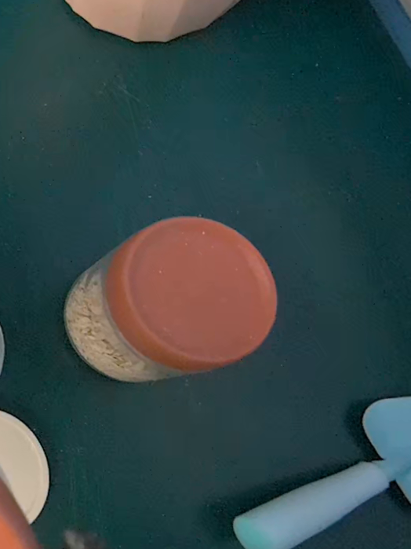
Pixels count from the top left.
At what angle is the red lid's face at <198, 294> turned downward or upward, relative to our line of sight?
15 deg up
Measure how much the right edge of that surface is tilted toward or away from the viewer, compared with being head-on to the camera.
26 deg away
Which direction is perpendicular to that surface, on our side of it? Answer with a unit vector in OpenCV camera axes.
x=0.43, y=-0.27, z=-0.86
